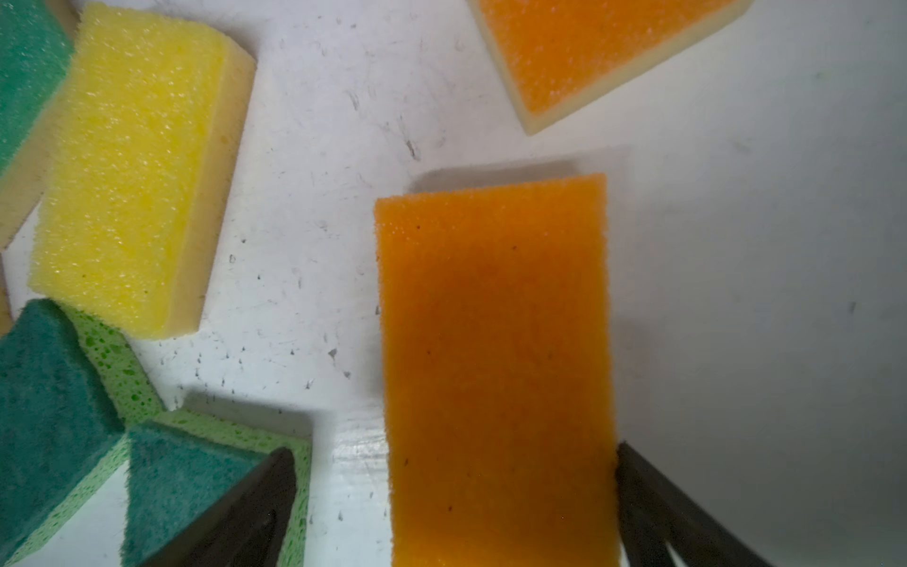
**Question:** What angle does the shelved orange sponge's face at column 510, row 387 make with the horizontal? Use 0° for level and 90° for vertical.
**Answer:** 5°

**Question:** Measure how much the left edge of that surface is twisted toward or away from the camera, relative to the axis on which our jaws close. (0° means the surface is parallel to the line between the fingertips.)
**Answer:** 11° away from the camera

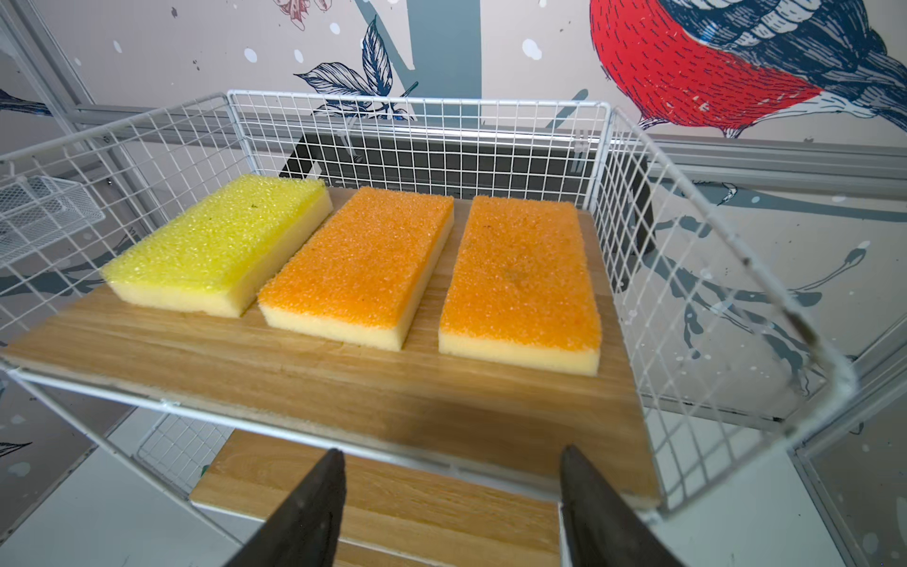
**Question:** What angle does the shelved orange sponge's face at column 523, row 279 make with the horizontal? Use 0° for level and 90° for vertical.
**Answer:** 2°

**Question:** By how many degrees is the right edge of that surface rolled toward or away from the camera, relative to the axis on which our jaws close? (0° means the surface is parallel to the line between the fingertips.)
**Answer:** 1° toward the camera

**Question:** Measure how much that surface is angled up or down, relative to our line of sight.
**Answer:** 51° up

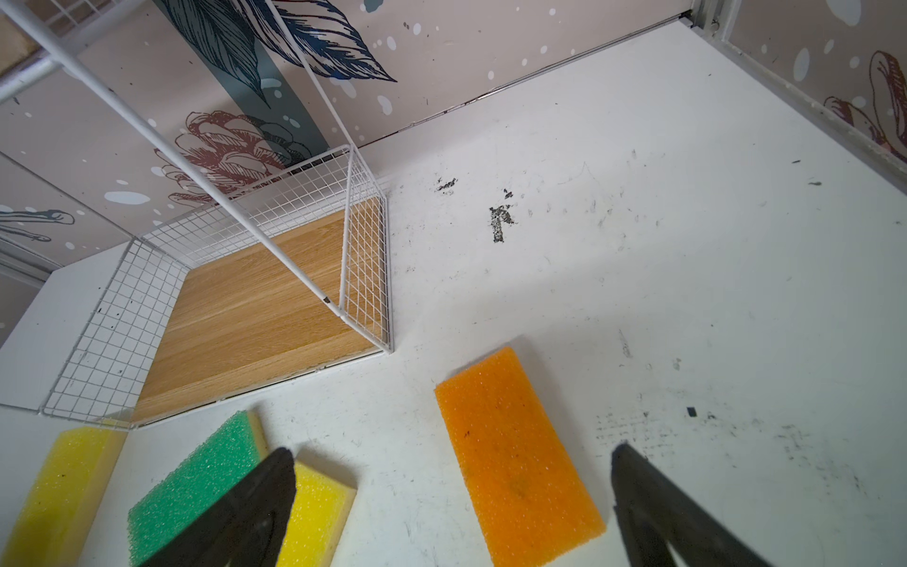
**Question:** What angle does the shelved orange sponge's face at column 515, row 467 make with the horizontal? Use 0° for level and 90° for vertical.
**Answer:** 2°

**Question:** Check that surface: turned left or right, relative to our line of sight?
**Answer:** left

